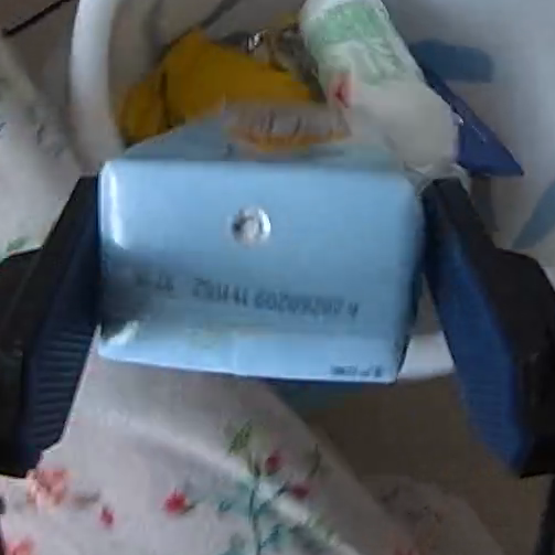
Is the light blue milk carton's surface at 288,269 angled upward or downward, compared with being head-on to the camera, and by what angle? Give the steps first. Normal (right, down, forward): (0.13, 0.12, -0.98)
Result: Down by 6 deg.
